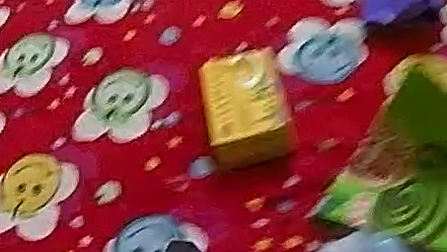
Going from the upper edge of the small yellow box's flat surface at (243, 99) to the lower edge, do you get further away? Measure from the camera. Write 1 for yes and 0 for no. 0
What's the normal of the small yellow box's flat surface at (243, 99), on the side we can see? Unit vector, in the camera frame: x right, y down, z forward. x=-0.20, y=-0.63, z=-0.75
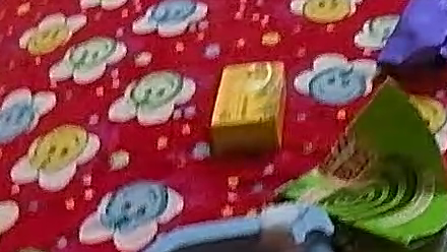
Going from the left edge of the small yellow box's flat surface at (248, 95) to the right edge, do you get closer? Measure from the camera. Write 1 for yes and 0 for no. 1
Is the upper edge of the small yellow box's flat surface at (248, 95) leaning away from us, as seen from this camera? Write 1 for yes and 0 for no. 1
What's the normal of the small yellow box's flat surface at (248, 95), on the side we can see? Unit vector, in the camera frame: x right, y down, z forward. x=-0.17, y=-0.77, z=-0.61
